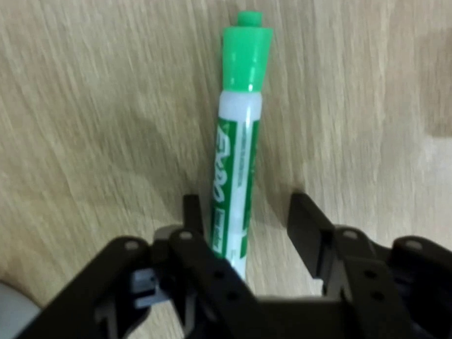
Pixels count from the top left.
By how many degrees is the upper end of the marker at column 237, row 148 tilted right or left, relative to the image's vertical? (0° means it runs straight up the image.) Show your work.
Ends: upper column 249, row 11; lower column 225, row 277
Result: right by 5 degrees
